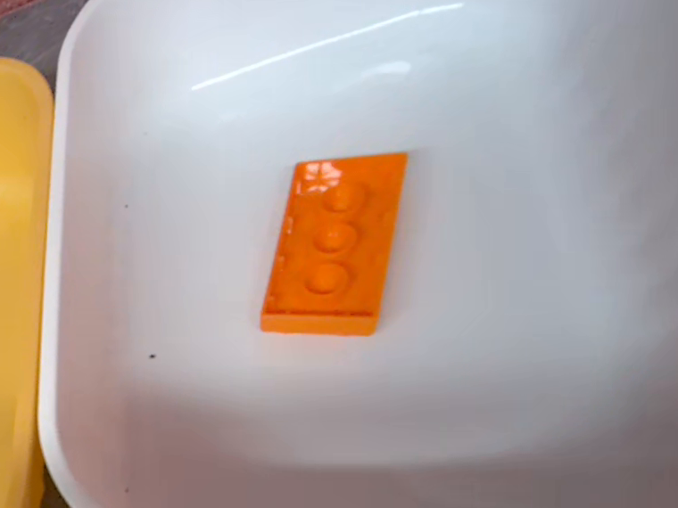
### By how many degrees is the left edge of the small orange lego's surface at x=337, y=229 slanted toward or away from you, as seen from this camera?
2 degrees away from me

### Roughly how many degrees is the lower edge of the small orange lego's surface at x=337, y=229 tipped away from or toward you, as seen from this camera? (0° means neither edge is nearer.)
37 degrees toward me

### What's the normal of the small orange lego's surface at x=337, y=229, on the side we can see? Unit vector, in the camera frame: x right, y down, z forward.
[-0.02, -0.58, -0.82]

